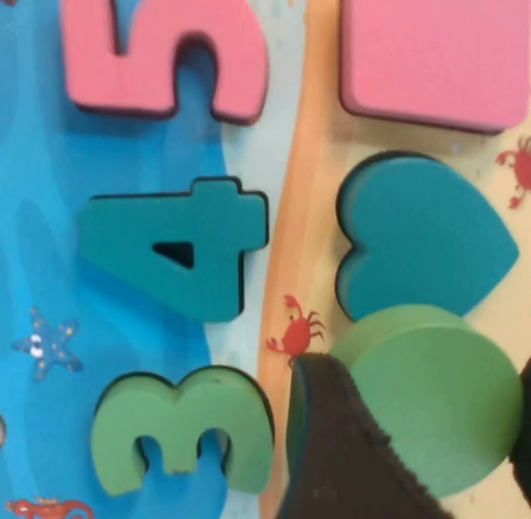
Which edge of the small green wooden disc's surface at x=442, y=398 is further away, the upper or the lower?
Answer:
the lower edge
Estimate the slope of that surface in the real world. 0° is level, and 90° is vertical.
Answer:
8°
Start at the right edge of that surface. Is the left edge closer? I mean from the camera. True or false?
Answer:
true
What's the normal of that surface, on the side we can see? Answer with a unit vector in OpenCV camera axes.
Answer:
[0.16, 0.27, -0.95]
